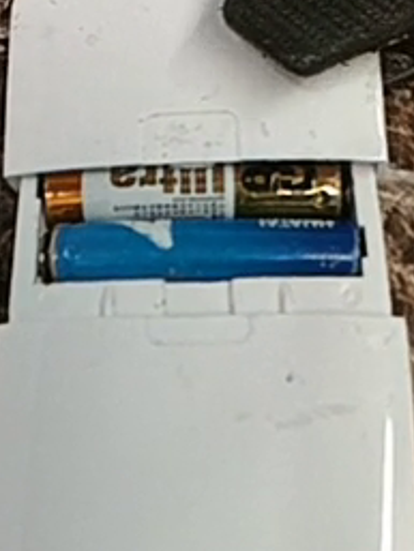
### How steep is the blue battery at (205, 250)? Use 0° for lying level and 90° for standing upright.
2 deg

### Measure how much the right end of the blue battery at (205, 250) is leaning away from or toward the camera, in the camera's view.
1 deg toward the camera

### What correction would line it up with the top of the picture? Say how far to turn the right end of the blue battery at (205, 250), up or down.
Turn it 1 deg down

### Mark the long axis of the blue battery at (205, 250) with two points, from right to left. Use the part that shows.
(361, 249) and (49, 256)

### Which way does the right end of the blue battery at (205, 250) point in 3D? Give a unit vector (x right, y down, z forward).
x=1.00, y=-0.02, z=-0.01

